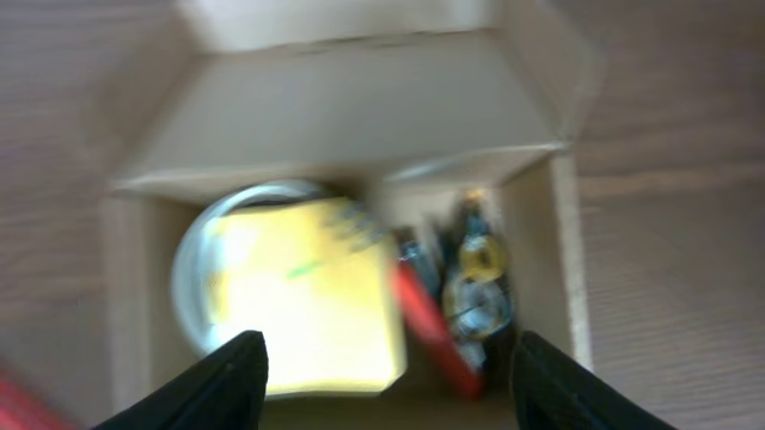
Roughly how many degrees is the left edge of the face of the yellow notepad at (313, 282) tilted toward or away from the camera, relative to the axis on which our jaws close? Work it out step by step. Normal (right, down, forward): x=-0.03, y=-0.30, z=-0.95
Line between the fingertips: x=1.00, y=0.01, z=-0.01
Result: 1 deg away from the camera
